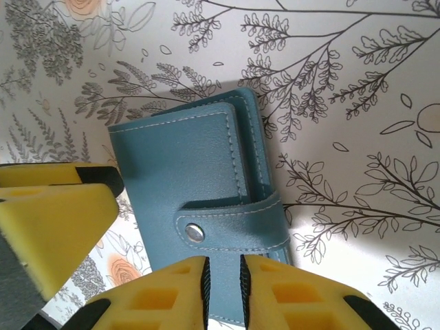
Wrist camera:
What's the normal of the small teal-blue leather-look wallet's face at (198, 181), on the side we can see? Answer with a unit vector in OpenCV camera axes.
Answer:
[-0.48, 0.28, -0.83]
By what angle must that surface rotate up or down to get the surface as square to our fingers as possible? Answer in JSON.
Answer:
{"turn": "down", "degrees": 7}
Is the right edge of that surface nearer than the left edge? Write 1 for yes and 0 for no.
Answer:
1
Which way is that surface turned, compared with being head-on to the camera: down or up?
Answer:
Down.
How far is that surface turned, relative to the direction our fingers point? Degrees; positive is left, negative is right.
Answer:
29
